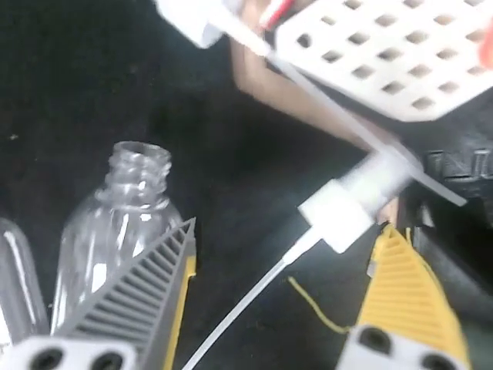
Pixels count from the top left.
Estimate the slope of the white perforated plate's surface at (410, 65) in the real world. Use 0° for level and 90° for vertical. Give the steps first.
Normal (right, down, forward): x=-0.06, y=0.35, z=-0.94
Up: x=-0.07, y=0.26, z=-0.96
Result: 5°.

